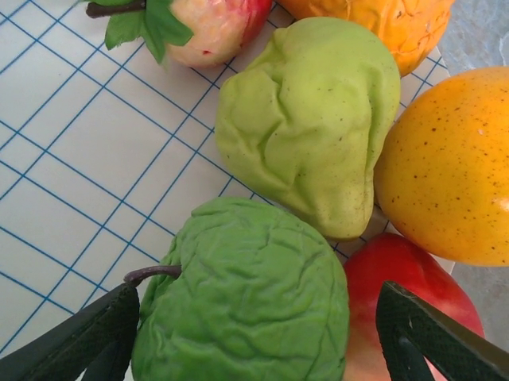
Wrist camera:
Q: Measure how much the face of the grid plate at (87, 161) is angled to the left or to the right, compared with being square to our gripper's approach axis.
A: 21° to the right.
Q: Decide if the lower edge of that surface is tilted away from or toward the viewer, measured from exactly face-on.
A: Toward the viewer.
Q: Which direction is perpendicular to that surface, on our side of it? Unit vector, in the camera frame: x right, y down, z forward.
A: [0.29, -0.16, -0.94]
